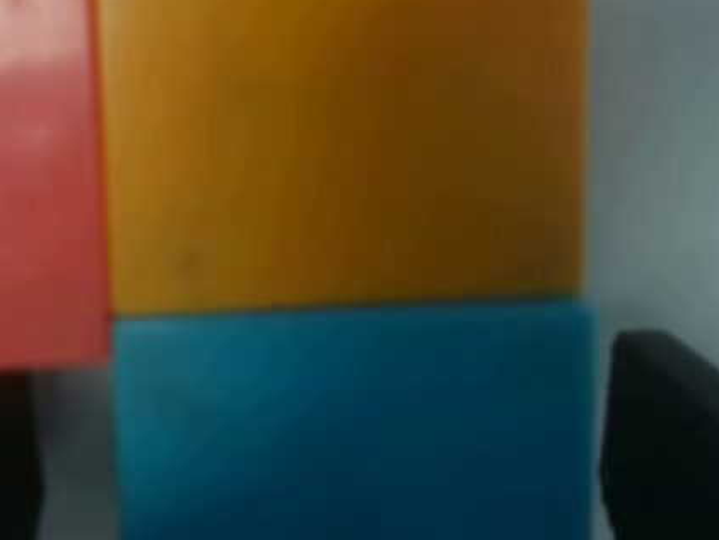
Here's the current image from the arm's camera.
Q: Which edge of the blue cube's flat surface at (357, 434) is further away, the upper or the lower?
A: the lower edge
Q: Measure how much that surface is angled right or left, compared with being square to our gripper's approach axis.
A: right by 4 degrees
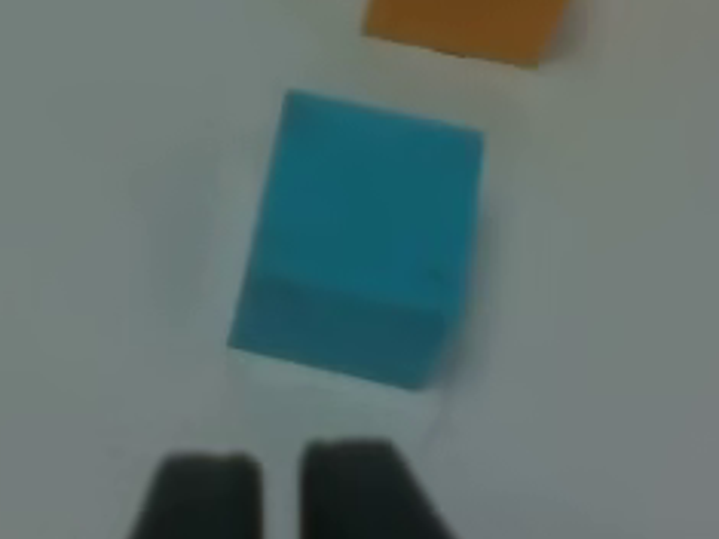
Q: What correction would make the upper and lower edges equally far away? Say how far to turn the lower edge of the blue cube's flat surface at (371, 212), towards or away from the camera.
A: turn it away from the camera by 23 degrees
